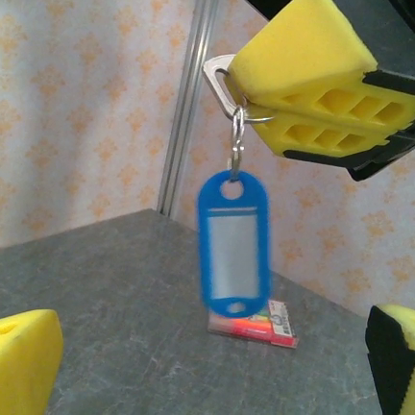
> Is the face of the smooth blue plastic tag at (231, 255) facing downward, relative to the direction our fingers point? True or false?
false
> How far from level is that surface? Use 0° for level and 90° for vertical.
76°
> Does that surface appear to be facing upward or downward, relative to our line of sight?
down
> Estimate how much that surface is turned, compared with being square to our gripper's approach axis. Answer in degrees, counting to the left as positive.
-1
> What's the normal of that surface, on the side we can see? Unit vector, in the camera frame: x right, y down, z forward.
x=-0.03, y=0.11, z=-0.99
